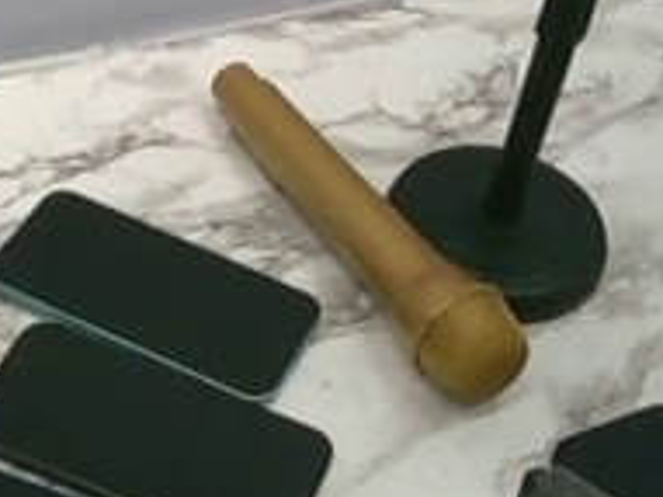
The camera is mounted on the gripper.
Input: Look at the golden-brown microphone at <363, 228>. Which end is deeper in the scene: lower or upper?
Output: the upper end
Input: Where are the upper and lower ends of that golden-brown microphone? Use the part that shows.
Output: <220, 71> and <507, 385>
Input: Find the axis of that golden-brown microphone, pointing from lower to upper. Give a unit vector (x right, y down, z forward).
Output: x=-0.52, y=-0.59, z=0.61
